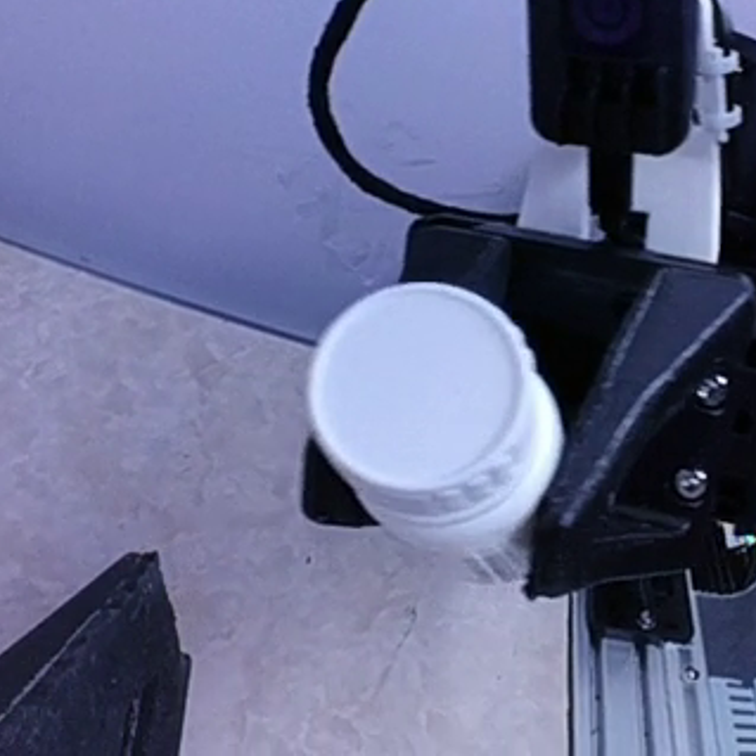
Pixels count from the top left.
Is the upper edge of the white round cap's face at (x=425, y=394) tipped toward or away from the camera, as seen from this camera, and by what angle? 17° away from the camera.
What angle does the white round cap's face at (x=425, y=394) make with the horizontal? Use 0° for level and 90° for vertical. 41°.
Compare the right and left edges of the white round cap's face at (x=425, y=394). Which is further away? The left edge.
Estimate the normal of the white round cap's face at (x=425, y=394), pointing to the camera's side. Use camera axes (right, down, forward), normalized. x=-0.20, y=-0.30, z=-0.93
